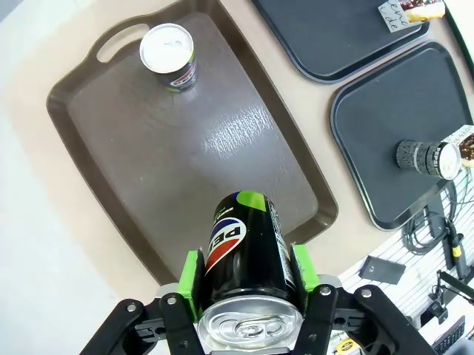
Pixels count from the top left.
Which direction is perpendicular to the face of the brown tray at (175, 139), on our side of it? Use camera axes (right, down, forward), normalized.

[0.11, 0.17, -0.98]

